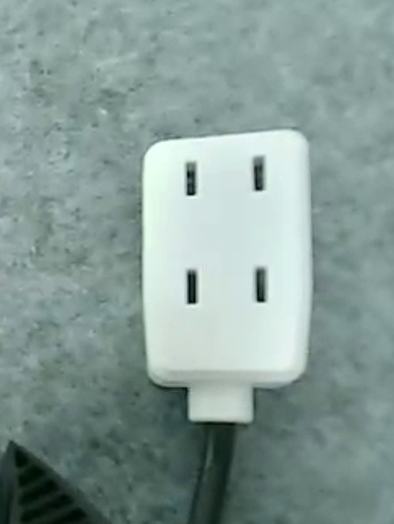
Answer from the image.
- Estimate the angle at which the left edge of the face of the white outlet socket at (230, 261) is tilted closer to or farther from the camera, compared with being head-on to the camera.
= 6° closer to the camera
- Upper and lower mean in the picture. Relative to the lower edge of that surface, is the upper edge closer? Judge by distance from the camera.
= No
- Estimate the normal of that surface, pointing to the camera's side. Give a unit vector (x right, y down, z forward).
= (0.07, -0.22, -0.97)
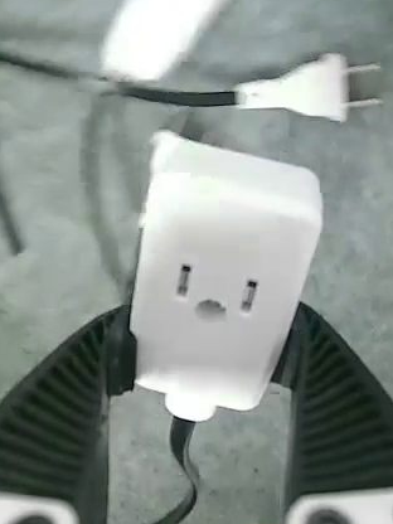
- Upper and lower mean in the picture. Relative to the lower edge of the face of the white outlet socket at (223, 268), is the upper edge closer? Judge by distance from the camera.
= Yes
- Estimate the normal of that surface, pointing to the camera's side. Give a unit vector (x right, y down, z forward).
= (-0.08, 0.50, -0.86)
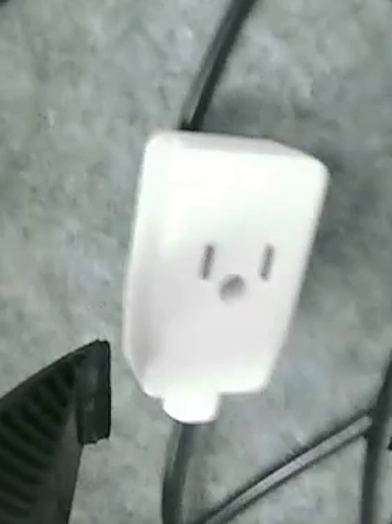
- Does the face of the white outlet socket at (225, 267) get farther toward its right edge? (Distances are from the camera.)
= Yes
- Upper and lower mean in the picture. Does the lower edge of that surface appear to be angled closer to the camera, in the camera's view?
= No
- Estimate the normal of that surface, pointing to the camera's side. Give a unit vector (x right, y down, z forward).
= (0.19, 0.37, -0.91)
